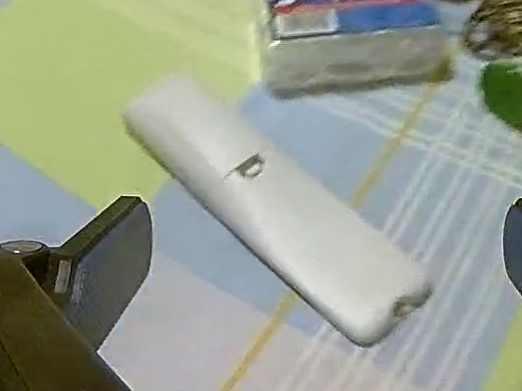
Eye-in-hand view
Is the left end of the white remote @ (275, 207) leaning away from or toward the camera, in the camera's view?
Away from the camera

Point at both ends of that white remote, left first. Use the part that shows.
(145, 87) and (408, 322)

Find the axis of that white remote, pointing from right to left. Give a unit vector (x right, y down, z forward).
[-0.69, -0.62, 0.38]

